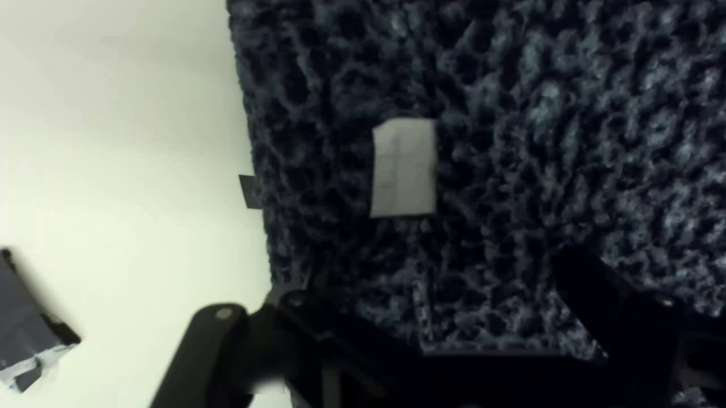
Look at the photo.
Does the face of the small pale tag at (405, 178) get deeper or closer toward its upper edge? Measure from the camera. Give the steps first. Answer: Normal (right, down, forward): [0.19, 0.35, -0.92]
Result: closer
